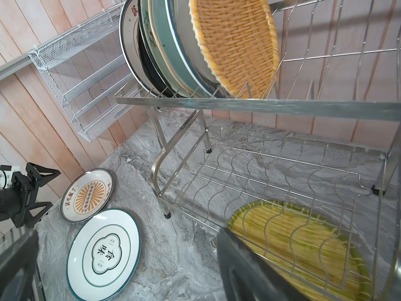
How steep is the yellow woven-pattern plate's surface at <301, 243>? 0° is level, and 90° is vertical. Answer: 7 deg
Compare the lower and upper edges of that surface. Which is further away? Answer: Upper
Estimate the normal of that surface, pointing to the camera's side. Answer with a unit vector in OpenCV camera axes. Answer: [-0.26, -0.65, -0.71]
